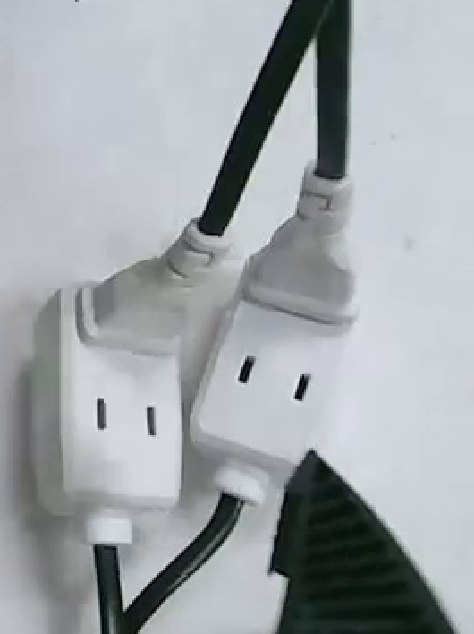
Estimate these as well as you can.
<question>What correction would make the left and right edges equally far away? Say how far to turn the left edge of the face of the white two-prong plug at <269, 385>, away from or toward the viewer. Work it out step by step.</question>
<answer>Normal (right, down, forward): x=0.10, y=-0.26, z=-0.96
Result: turn it 8° away from the viewer</answer>
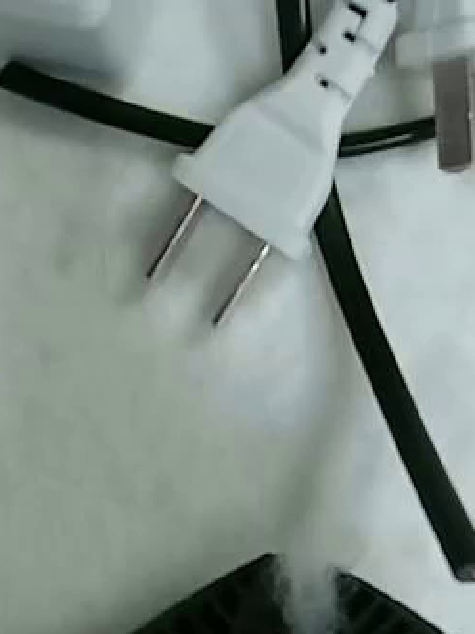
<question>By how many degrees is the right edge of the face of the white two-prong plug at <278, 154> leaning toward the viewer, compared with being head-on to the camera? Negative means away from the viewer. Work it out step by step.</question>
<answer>Normal (right, down, forward): x=-0.11, y=-0.16, z=-0.98
Result: 3</answer>
